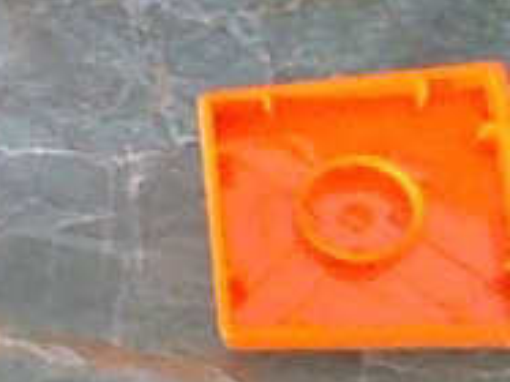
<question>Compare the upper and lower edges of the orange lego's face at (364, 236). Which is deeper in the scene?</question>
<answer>upper</answer>
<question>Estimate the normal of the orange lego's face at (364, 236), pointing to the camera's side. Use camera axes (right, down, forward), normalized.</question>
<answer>x=0.05, y=-0.21, z=-0.98</answer>
